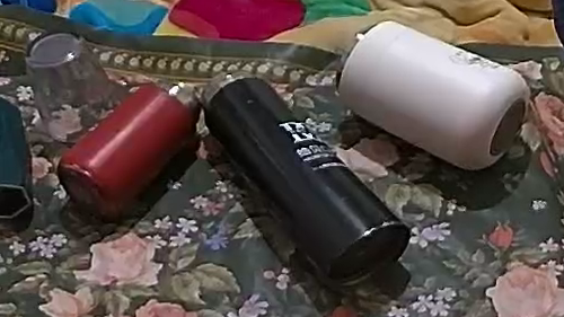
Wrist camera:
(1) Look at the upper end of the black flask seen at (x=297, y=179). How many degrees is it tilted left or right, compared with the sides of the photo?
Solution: 39° left.
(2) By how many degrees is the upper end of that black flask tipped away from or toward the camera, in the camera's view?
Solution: 37° away.
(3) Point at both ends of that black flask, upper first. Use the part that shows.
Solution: (x=222, y=80) and (x=376, y=273)
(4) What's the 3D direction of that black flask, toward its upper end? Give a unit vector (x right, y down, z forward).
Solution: (-0.47, -0.64, 0.62)
